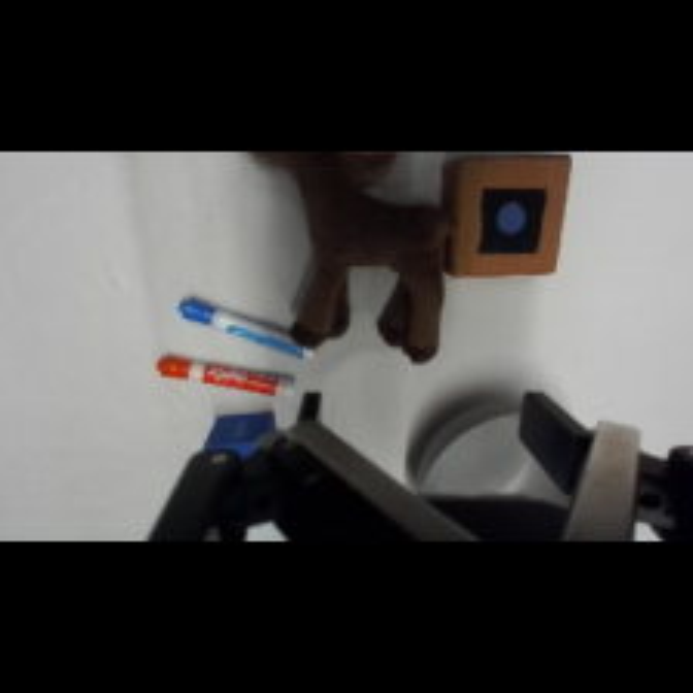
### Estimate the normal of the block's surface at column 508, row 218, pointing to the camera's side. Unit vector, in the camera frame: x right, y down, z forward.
(0.06, 0.30, -0.95)

